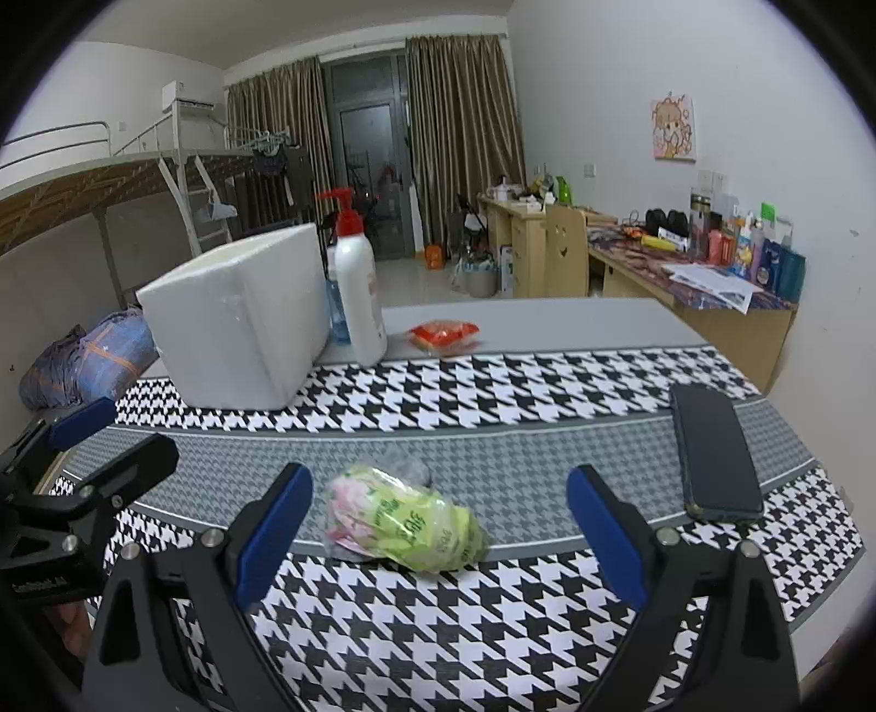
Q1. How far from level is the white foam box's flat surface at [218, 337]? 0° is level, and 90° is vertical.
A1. 90 degrees

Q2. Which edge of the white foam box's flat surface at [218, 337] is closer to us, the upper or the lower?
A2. upper

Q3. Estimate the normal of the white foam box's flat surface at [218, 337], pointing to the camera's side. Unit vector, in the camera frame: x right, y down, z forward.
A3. [-0.07, 0.52, -0.85]

